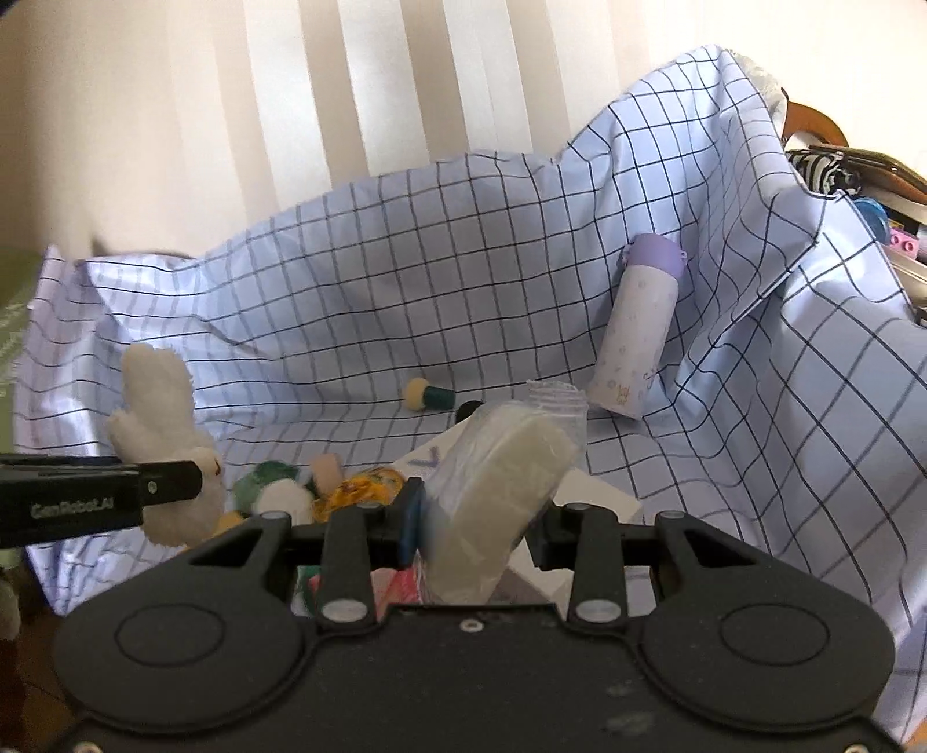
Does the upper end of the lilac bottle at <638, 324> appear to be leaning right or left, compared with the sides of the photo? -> Right
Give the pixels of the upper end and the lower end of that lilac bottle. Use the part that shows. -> <661, 236> and <611, 411>
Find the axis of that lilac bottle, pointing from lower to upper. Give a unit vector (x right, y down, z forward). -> [0.33, -0.94, 0.01]
